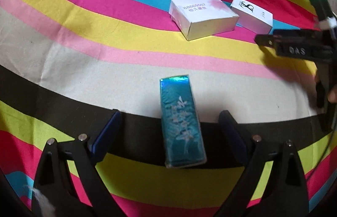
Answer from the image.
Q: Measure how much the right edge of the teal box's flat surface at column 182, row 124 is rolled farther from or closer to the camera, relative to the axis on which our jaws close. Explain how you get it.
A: Normal (right, down, forward): (-0.08, -0.32, -0.94)
Line between the fingertips: (1.00, 0.00, 0.00)
Result: 5 degrees closer to the camera
